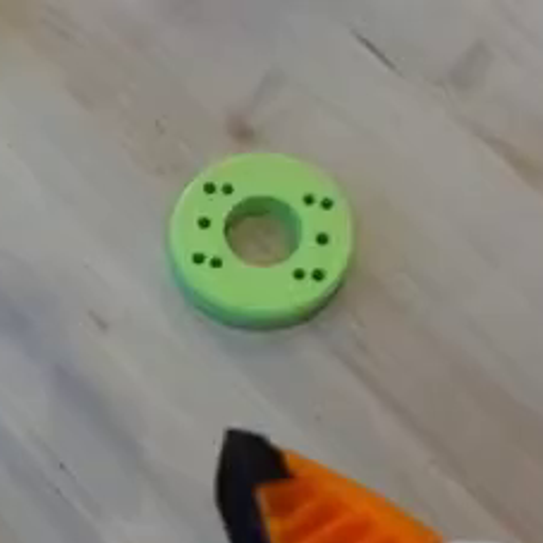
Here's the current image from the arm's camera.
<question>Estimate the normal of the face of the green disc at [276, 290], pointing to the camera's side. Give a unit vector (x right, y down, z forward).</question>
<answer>x=0.16, y=-0.40, z=-0.90</answer>
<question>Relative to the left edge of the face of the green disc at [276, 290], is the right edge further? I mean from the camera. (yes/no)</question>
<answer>Yes</answer>
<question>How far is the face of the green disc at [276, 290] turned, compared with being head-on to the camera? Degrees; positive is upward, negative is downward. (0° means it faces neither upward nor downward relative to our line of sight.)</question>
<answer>23</answer>
